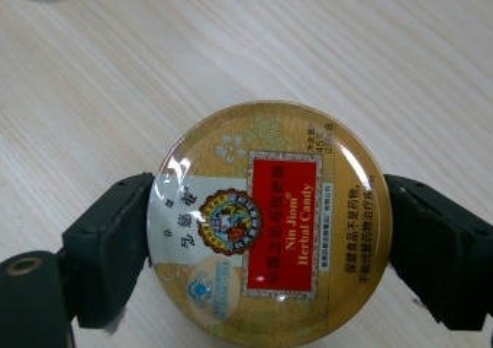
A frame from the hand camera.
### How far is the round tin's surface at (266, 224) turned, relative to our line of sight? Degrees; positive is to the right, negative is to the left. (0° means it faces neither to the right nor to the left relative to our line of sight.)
8

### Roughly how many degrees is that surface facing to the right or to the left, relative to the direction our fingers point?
to the right by 3°

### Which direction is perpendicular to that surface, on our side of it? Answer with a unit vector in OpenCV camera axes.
(0.08, -0.03, -1.00)

